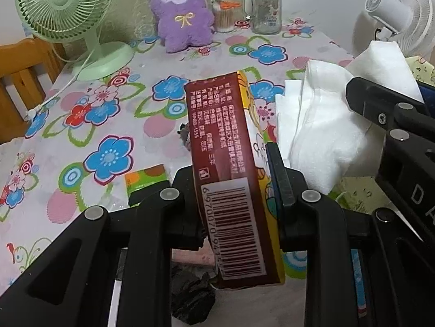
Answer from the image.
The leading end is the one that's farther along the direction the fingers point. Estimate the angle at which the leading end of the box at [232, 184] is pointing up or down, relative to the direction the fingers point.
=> 44° up
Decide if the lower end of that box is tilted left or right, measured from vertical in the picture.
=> right
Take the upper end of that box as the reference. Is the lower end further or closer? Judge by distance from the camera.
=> closer
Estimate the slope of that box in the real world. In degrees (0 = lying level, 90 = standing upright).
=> 26°
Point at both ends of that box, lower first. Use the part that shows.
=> [255, 289] and [213, 76]
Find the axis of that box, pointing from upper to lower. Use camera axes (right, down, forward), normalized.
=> x=0.16, y=0.96, z=-0.21
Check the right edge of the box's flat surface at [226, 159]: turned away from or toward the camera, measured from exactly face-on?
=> toward
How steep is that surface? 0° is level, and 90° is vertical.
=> 25°
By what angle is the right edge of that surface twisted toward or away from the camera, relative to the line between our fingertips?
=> 9° toward
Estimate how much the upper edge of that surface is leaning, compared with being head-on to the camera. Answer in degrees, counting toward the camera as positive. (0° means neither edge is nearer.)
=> -13
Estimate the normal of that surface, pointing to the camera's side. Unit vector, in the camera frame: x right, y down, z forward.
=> x=-0.21, y=-0.21, z=-0.96
